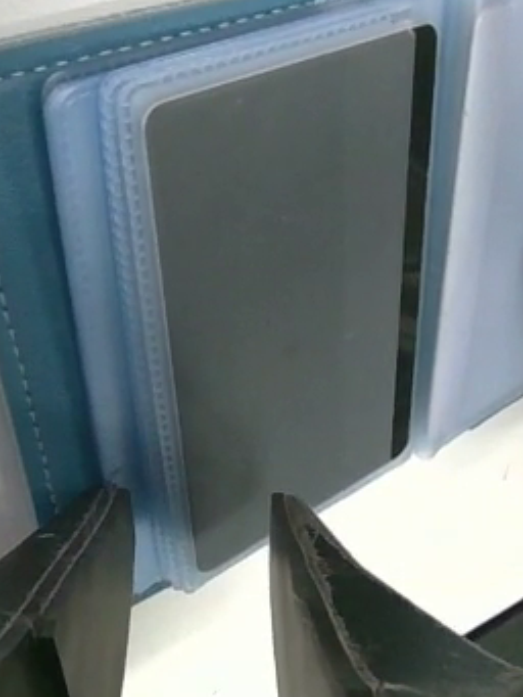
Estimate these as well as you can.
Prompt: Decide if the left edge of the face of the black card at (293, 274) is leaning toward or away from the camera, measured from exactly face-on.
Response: toward the camera

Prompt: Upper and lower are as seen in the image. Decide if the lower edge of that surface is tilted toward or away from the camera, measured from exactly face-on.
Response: away from the camera

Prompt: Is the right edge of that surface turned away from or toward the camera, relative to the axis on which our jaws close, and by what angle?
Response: away from the camera by 36 degrees

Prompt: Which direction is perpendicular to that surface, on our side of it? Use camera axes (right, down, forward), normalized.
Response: x=0.61, y=0.39, z=-0.69

